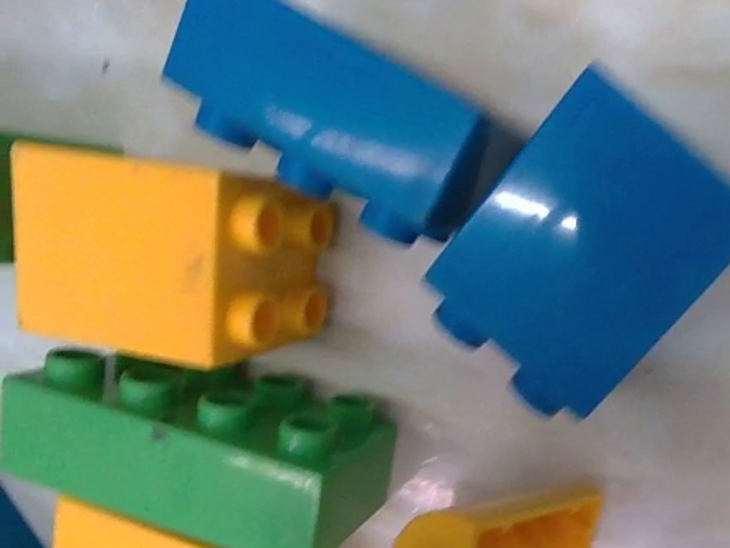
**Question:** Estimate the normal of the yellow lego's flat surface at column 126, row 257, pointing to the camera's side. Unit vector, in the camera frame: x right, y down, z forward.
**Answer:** (-0.43, 0.05, -0.90)

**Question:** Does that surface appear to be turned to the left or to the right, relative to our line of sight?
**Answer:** Left.

